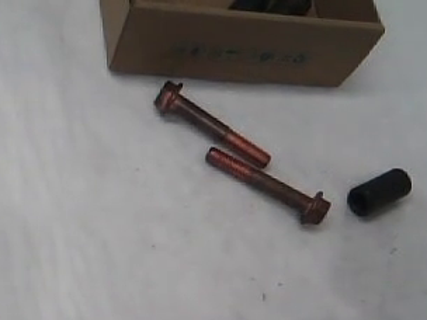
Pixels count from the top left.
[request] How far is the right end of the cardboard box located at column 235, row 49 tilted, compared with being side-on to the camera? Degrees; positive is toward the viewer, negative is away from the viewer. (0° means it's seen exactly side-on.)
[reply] -20
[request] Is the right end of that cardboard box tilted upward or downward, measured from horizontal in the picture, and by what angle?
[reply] down by 3°
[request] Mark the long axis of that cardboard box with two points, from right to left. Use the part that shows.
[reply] column 380, row 55 and column 99, row 43
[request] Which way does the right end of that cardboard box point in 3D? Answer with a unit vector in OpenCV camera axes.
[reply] [0.95, 0.03, 0.31]
